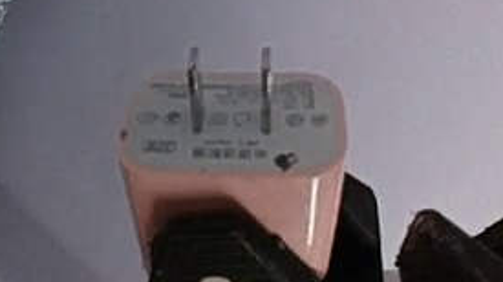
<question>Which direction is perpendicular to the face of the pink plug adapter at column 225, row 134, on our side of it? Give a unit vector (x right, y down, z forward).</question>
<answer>[0.03, -0.48, -0.88]</answer>
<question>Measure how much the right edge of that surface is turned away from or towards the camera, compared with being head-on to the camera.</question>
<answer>0 degrees</answer>
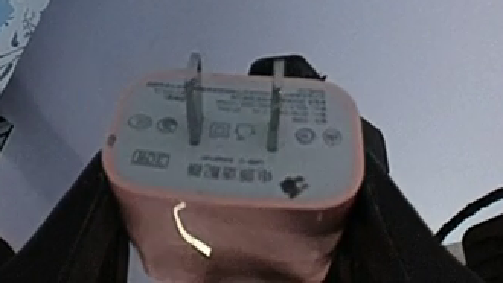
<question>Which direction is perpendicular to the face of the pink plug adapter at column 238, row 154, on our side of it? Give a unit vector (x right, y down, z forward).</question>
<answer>[0.07, -0.41, -0.91]</answer>
